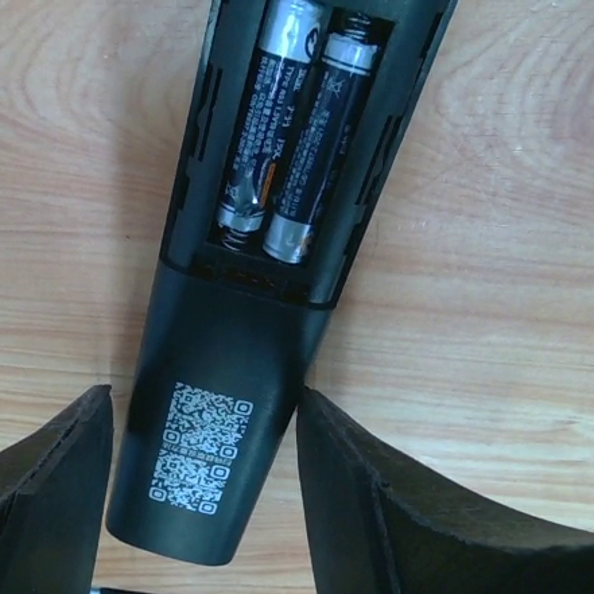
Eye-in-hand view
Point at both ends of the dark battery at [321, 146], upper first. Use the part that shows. [367, 16] and [281, 261]
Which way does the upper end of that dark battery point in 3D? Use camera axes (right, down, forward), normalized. x=0.32, y=-0.85, z=-0.42
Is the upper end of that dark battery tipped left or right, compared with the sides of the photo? Right.
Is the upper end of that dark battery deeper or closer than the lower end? Closer.
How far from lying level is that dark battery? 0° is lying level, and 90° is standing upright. 2 degrees.
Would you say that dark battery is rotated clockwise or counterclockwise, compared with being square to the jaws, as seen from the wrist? Clockwise.
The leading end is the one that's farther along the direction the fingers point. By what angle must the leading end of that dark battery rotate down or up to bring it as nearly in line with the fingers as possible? Turn it 71 degrees down.
